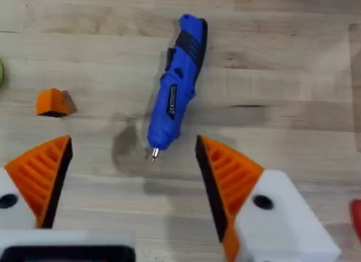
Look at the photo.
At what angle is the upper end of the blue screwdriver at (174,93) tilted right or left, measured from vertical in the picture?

Right by 19°.

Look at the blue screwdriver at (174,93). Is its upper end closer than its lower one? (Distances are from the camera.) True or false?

False.

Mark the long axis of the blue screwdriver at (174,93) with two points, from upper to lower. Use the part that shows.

(200,17) and (150,162)

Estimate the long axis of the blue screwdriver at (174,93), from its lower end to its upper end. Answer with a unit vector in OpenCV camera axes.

x=0.32, y=-0.94, z=0.07

